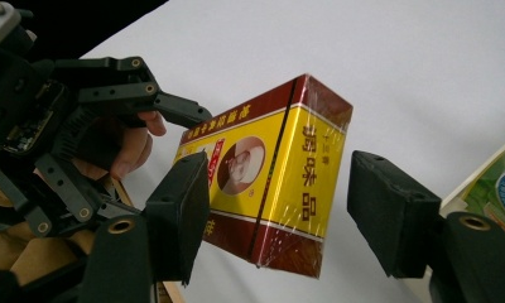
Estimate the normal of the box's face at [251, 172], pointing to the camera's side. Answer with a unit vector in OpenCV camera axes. x=-0.77, y=-0.32, z=-0.56
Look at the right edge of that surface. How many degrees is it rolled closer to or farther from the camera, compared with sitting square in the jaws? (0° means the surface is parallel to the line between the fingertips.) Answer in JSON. {"direction": "closer", "degrees": 50}
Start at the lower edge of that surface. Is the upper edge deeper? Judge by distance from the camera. Yes.
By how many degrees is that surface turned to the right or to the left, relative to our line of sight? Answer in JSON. {"direction": "left", "degrees": 53}
